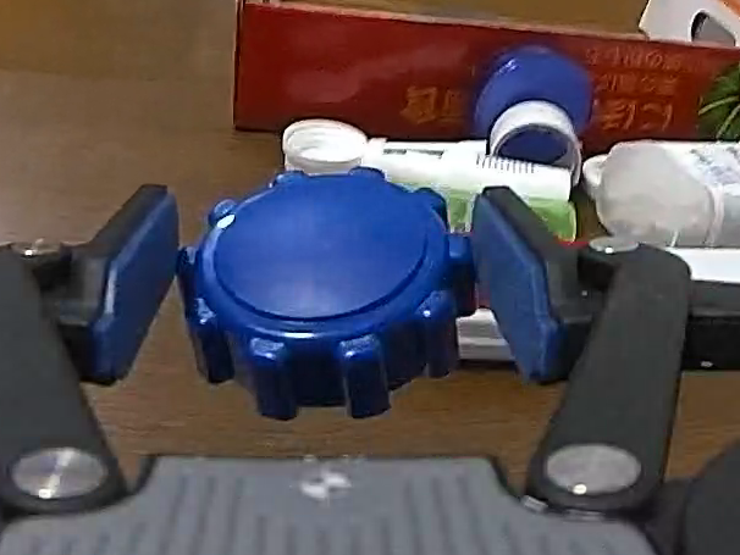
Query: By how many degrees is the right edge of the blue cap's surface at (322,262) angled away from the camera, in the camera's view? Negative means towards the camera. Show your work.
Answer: Normal (right, down, forward): (-0.06, -0.61, -0.79)
Result: -7
